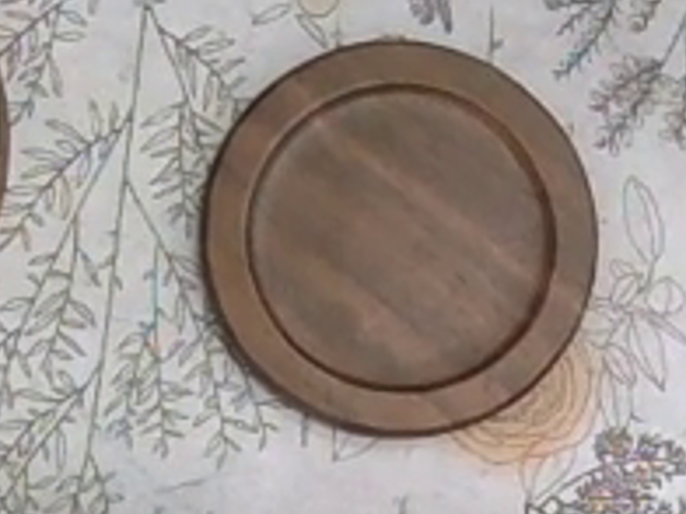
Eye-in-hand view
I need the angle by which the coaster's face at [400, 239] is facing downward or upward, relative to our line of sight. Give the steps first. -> Normal (right, down, forward): (0.08, -0.13, -0.99)
Result: 8° up
